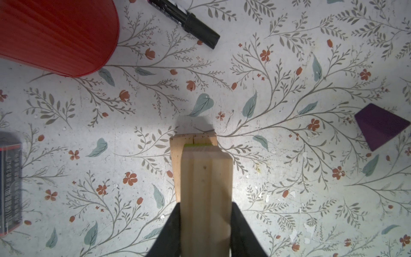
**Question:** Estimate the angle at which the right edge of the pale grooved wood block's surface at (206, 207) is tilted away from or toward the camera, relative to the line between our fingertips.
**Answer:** Away from the camera by 1°

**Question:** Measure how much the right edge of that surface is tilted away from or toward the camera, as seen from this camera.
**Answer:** Away from the camera by 2°

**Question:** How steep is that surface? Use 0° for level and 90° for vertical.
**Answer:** 8°

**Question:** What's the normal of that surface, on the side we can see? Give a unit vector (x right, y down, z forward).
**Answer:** x=0.02, y=-0.02, z=-1.00

